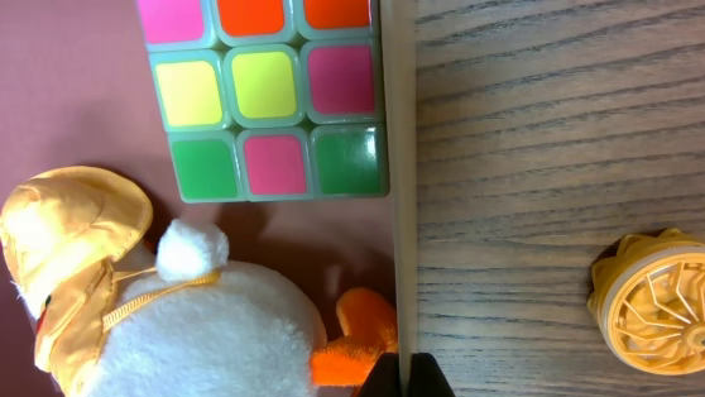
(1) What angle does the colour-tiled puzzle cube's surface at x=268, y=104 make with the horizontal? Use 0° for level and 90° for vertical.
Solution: 3 deg
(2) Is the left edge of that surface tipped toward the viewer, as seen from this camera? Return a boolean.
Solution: False
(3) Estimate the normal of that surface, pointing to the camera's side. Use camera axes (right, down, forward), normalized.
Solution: [-0.17, 0.29, -0.94]
